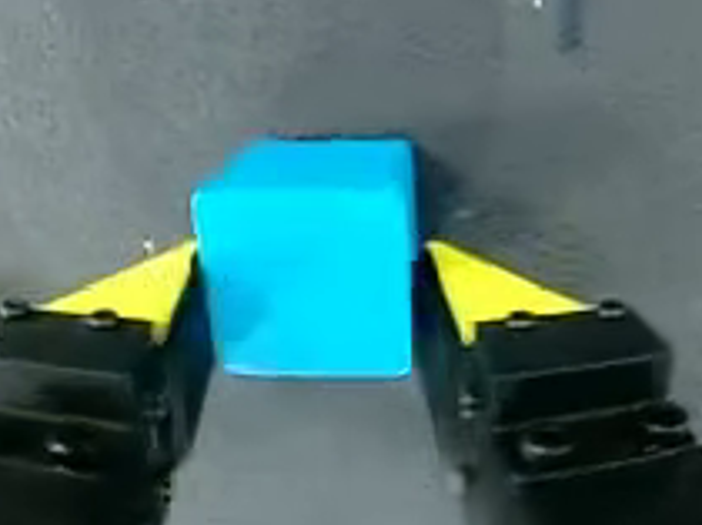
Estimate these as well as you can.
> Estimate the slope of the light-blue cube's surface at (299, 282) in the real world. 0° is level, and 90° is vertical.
8 degrees
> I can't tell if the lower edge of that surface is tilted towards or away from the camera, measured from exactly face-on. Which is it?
away
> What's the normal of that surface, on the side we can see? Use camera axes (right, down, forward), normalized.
[-0.06, 0.42, -0.90]
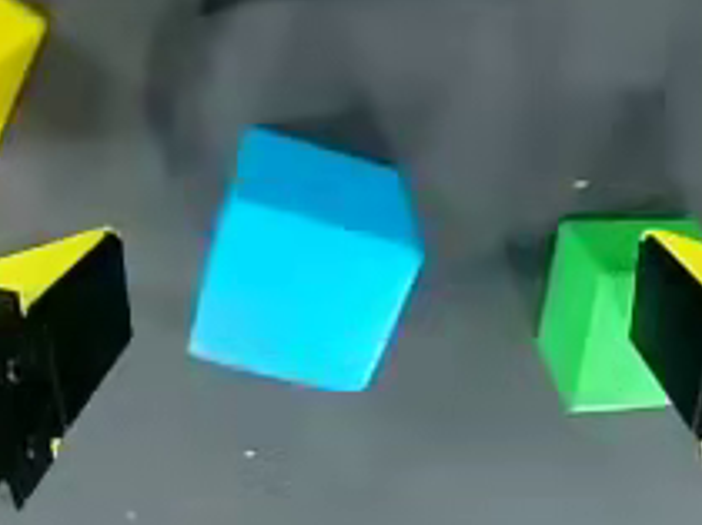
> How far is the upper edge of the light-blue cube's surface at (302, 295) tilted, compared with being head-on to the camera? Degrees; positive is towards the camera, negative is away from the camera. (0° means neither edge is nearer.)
32
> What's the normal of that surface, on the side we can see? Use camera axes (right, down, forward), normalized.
[0.04, 0.49, -0.87]
